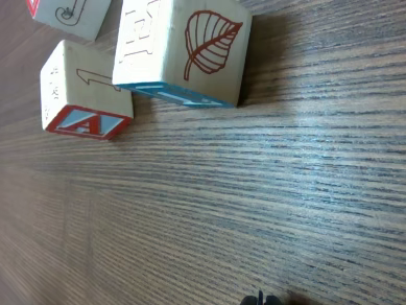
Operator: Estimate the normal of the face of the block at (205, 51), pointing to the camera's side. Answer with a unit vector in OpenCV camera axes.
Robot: x=0.54, y=0.14, z=-0.83
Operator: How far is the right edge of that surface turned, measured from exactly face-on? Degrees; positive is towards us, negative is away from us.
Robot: -33
